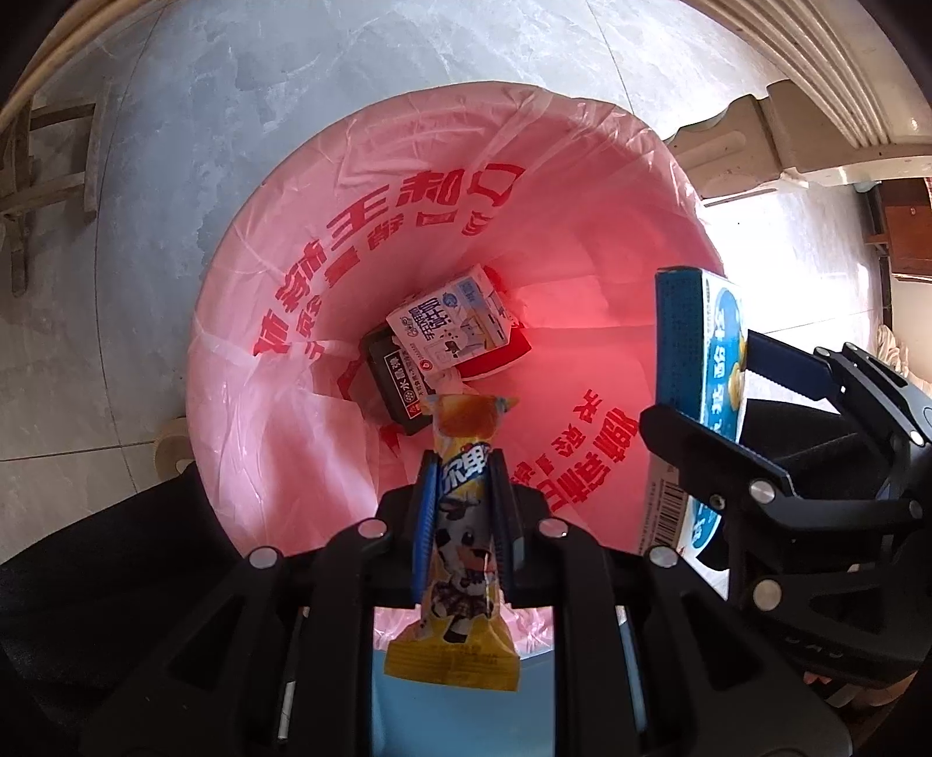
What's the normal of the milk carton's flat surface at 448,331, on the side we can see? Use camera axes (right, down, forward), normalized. [-0.11, 0.55, -0.83]
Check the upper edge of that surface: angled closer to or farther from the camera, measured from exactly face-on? closer to the camera
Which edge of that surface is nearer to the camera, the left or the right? the right edge
